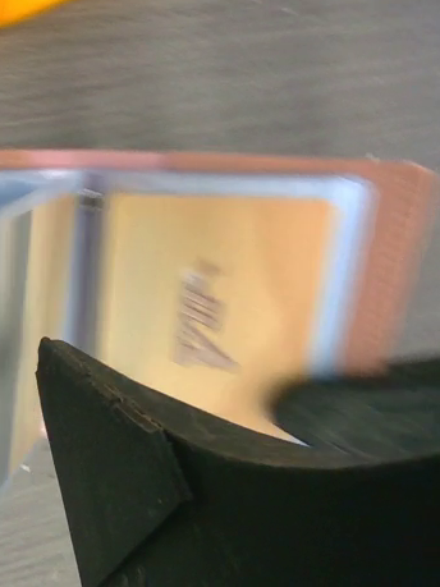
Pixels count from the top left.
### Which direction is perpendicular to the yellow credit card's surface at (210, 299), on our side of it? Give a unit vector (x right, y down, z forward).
x=0.11, y=0.33, z=-0.94

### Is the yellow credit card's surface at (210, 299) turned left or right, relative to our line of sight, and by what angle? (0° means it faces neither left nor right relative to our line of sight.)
right by 6°

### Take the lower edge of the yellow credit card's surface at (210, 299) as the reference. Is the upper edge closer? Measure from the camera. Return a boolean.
true

